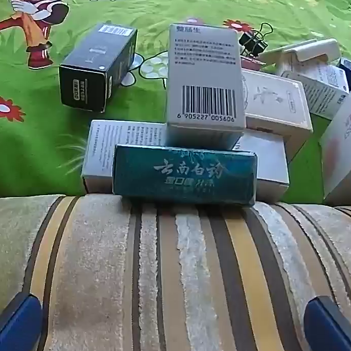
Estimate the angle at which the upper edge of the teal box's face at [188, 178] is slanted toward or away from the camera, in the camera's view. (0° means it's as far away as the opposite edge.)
6° toward the camera.
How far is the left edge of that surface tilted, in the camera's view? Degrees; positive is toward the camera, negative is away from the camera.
5
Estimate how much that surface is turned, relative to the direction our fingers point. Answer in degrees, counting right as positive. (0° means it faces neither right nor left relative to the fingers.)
1
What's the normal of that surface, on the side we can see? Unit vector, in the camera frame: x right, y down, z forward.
(0.04, 0.09, -0.99)
